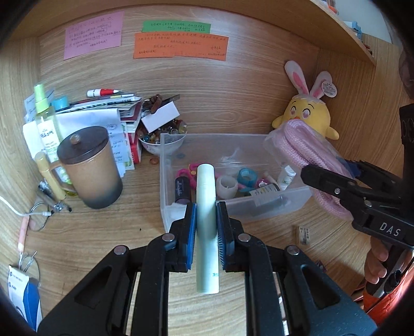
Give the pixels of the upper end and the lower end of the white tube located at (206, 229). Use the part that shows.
(205, 163) and (207, 293)
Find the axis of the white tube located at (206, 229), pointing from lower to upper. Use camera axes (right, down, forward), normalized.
x=-0.02, y=-0.83, z=0.56
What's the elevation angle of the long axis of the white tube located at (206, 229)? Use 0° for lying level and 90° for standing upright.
15°.
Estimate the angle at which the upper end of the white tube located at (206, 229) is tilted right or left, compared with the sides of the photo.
Left by 1°.
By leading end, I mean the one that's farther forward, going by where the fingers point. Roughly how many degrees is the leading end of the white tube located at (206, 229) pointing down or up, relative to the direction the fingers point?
Up by 41°.
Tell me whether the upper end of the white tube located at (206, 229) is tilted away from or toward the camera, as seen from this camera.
Away.
